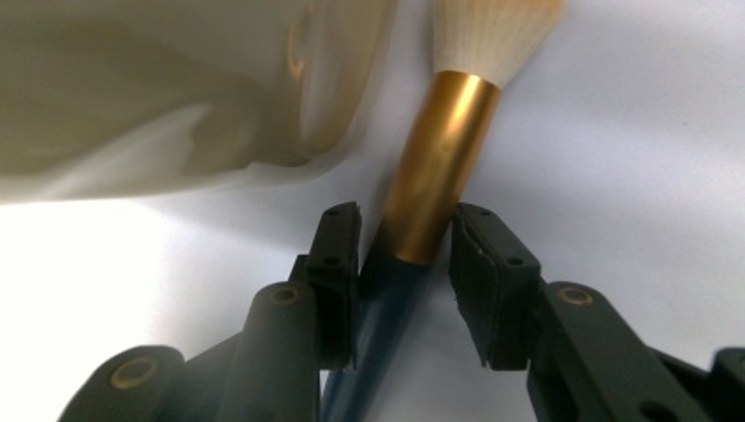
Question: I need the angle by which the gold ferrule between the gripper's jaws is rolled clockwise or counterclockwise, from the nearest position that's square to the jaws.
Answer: 20° CW

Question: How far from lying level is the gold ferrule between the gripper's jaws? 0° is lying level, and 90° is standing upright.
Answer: 6°

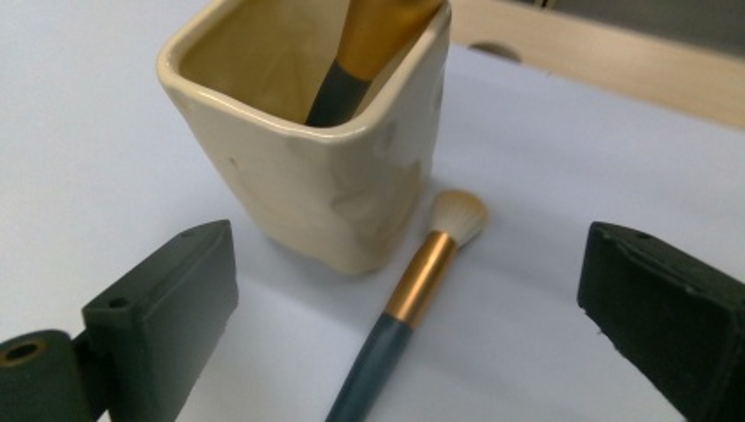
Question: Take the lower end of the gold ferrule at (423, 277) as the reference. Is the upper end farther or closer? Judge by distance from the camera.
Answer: farther

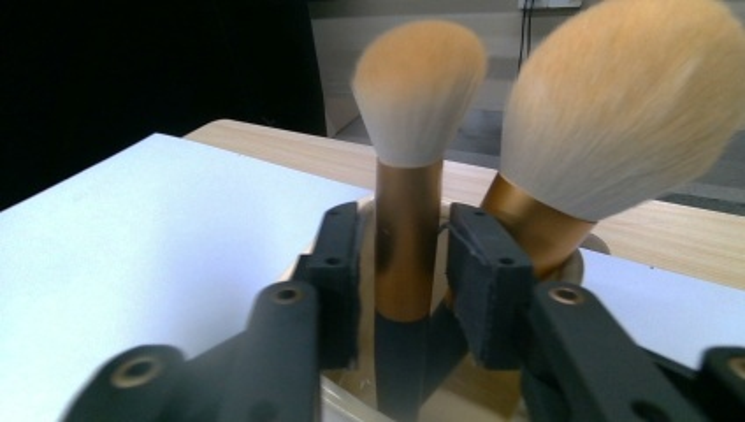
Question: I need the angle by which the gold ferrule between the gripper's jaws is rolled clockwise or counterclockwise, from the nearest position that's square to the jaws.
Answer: 2° CW

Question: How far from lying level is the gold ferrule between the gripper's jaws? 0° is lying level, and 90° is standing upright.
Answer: 62°

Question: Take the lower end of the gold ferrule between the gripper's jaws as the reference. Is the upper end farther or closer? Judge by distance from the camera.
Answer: closer

